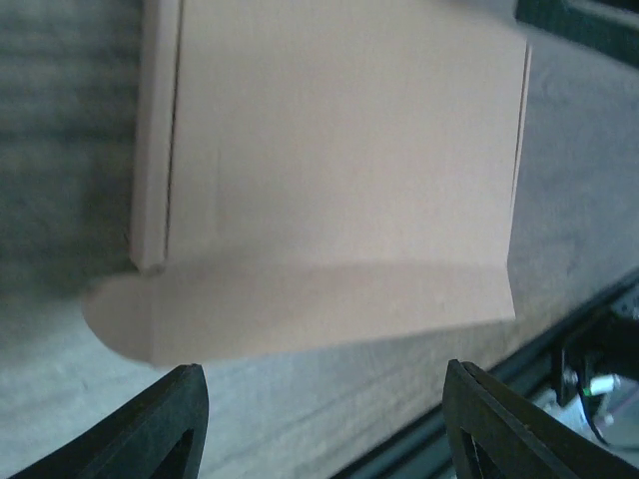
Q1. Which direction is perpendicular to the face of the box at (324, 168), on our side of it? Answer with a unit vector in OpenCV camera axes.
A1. x=0.57, y=0.06, z=-0.82

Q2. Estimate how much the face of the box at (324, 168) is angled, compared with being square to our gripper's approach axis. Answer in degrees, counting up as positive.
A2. 20

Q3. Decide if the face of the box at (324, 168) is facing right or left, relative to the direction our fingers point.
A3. Right.

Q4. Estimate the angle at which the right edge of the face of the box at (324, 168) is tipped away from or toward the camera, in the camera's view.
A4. Away from the camera by 35 deg.

